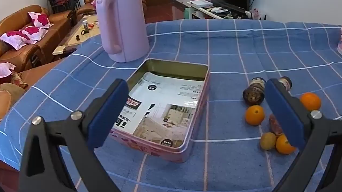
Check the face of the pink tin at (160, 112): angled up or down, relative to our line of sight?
up
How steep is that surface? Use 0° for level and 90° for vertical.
1 deg
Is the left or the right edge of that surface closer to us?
right
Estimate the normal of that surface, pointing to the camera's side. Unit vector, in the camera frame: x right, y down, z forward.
[-0.11, -0.71, -0.70]
